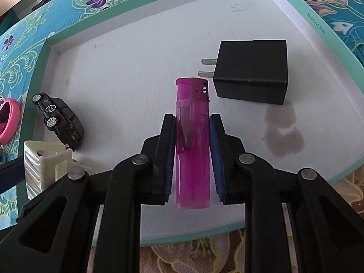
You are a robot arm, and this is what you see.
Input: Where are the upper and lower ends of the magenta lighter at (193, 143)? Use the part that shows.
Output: (193, 77) and (192, 209)
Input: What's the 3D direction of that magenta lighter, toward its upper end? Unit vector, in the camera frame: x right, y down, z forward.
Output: (0.02, -1.00, 0.01)
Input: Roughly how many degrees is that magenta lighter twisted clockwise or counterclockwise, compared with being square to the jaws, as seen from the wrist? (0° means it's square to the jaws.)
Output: CW by 1°
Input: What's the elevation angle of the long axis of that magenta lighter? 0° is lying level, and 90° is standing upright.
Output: 16°
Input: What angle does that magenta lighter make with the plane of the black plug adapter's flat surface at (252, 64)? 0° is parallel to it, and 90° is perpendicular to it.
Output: 14°
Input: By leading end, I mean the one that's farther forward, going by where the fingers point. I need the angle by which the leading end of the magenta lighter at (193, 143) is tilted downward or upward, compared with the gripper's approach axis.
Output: up by 55°
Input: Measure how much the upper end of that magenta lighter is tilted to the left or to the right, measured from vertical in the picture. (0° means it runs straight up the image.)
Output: right by 1°
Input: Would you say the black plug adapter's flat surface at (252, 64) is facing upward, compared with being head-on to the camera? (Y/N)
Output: Y
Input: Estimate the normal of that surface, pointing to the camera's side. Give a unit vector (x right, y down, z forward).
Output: (-0.33, -0.26, -0.91)
